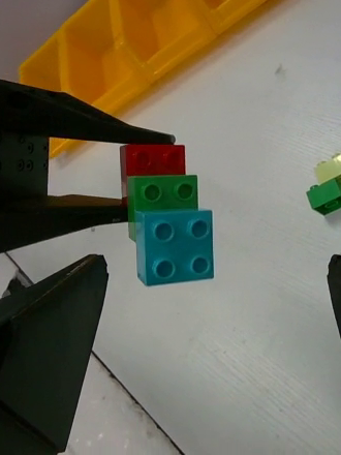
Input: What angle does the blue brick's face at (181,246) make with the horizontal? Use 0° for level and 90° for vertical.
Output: 53°
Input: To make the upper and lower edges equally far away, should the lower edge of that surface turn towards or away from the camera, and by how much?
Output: turn it towards the camera by 7°
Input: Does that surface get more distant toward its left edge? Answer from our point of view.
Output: no
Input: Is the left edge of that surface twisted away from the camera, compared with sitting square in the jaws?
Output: no
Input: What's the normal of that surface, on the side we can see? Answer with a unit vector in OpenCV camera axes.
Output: (0.18, 0.07, -0.98)
